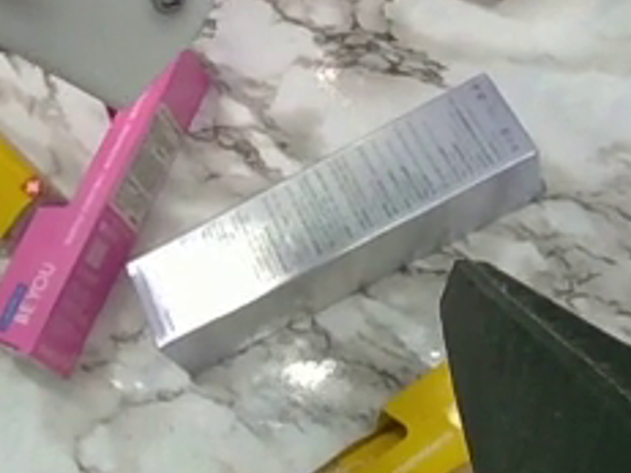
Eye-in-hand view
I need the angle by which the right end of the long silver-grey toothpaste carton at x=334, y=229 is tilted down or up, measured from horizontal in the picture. Up by 28 degrees
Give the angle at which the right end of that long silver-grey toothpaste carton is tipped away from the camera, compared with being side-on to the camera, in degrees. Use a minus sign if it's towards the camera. -2
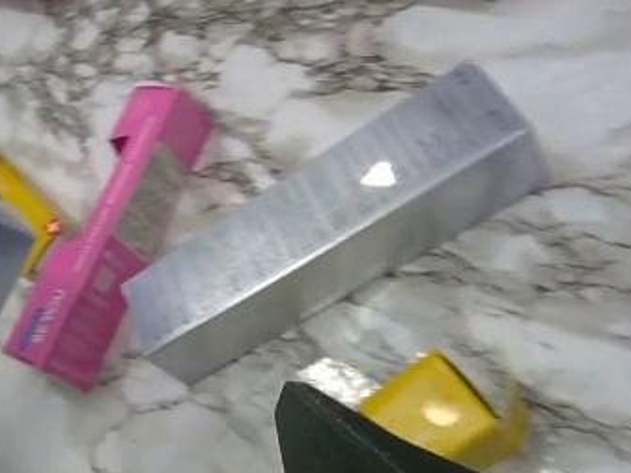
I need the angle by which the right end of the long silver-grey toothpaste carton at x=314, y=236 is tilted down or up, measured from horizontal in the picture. Up by 31 degrees
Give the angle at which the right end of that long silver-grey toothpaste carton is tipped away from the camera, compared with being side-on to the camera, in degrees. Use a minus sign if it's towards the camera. -5
